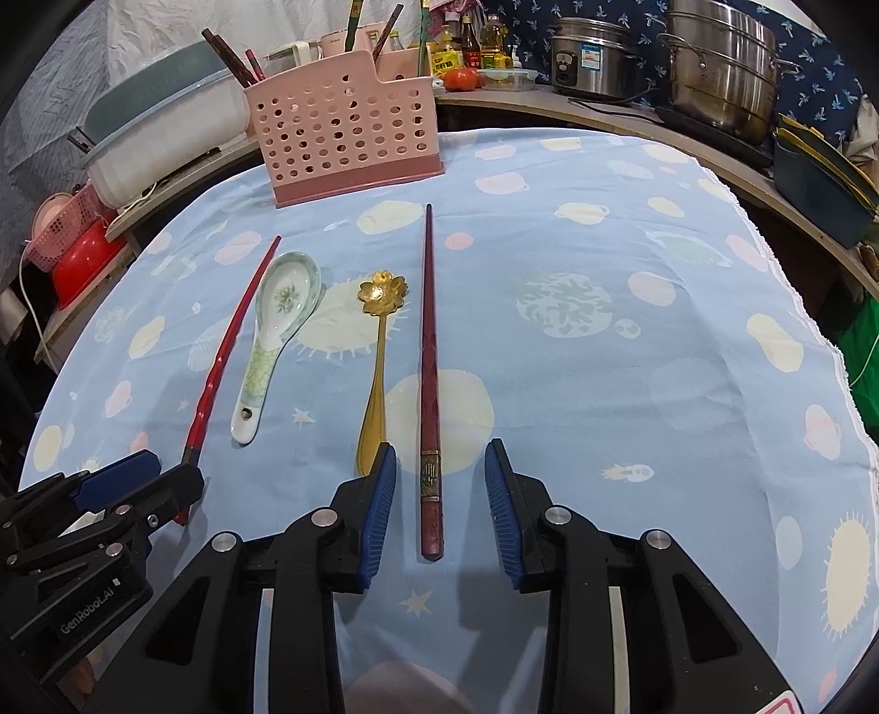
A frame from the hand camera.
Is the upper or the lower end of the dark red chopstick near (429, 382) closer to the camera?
lower
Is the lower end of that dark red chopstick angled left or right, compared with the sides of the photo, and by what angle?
1 deg right
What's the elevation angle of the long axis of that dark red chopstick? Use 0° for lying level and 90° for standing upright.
1 deg
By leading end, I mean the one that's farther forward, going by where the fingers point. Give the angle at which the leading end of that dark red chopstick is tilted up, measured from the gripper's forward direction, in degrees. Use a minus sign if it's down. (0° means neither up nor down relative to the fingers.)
37
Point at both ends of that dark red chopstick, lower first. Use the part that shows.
(432, 560) and (428, 204)
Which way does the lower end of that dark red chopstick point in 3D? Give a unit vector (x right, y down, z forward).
(0.03, 0.76, -0.65)
